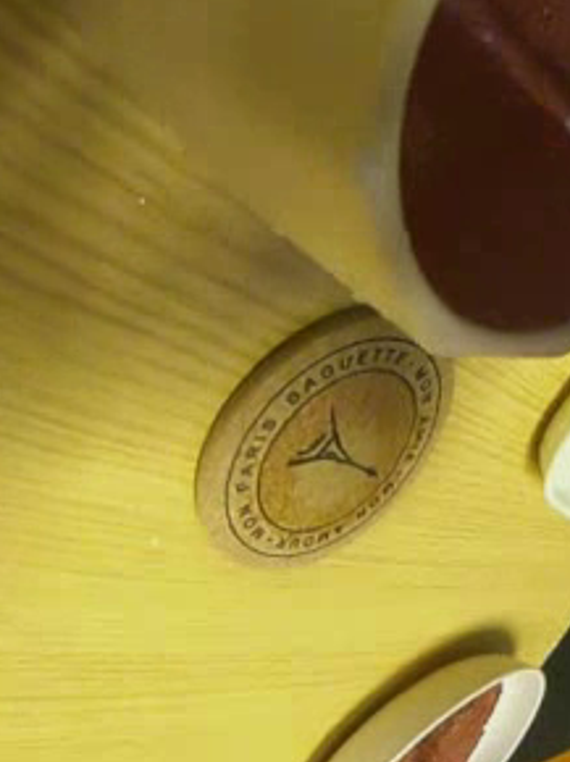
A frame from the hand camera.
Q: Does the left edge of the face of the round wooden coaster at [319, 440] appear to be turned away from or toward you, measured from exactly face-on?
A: Toward
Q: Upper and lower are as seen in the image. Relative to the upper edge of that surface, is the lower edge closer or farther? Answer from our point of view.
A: Farther
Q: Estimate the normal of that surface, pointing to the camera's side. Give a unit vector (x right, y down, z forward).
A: [0.61, 0.50, -0.62]
